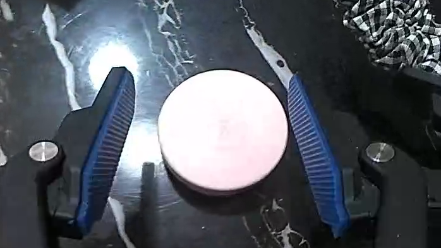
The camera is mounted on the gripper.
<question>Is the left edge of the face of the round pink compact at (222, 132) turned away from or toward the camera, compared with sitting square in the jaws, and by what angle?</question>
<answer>1 degree toward the camera</answer>
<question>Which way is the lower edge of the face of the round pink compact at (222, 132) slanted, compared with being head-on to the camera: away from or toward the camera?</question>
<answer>Toward the camera</answer>
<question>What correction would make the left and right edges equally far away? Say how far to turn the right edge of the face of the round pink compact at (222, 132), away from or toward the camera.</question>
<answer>Turn it 4 degrees toward the camera</answer>
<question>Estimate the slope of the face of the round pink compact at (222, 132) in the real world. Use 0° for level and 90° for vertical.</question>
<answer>4 degrees</answer>
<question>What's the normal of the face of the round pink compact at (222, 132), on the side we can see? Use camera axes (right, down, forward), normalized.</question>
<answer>[0.07, -0.29, -0.95]</answer>
